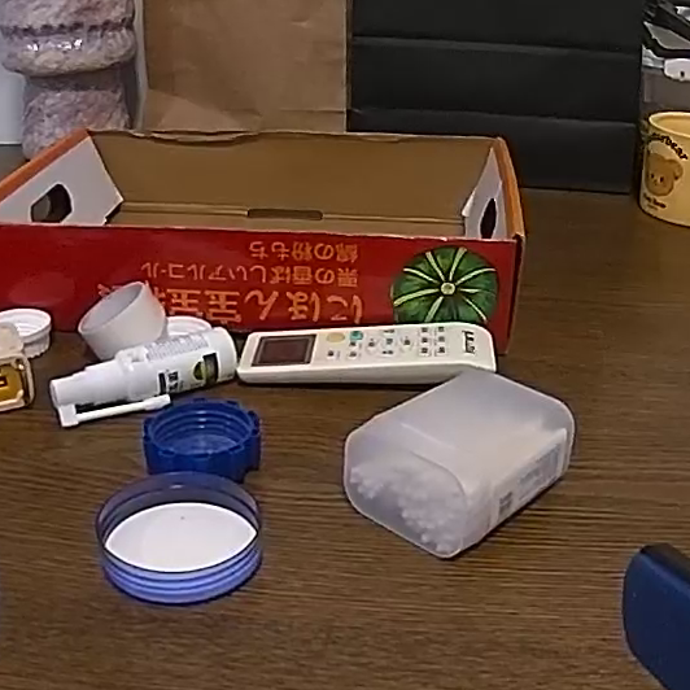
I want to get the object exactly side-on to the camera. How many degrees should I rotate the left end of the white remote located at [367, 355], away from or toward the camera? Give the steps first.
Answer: Ends: left [237, 362]; right [496, 348]
Axis, right to left (right, down, forward): [-0.99, 0.05, 0.10]
Result: turn it toward the camera by 5 degrees
